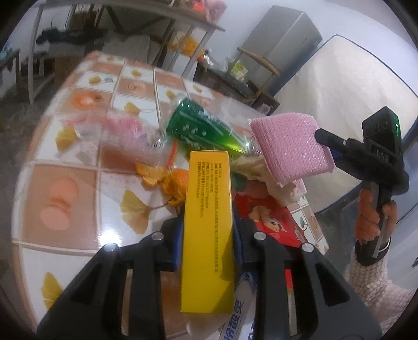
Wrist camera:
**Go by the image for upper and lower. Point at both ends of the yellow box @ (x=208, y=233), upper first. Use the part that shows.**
(x=208, y=150) and (x=207, y=314)

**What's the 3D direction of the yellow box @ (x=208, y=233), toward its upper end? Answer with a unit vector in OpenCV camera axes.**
[0.00, -0.83, 0.56]

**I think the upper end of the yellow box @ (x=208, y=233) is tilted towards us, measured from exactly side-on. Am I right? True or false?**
False.

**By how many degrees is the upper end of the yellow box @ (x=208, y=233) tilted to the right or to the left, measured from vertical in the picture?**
0 degrees.

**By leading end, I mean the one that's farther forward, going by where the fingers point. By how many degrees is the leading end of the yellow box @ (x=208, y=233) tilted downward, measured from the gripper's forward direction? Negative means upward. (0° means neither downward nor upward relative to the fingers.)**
-40

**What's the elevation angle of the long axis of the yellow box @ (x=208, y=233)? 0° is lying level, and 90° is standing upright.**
9 degrees.

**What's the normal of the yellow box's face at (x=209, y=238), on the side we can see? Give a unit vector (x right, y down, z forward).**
[-0.02, -0.56, -0.83]

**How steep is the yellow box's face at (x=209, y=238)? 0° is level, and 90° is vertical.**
34 degrees.

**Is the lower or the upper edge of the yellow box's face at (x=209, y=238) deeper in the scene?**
Upper.

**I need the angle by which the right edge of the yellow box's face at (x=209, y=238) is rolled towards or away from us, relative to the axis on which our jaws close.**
Towards by 2 degrees.

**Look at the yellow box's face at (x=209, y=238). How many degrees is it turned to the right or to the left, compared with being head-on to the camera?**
Left by 1 degree.

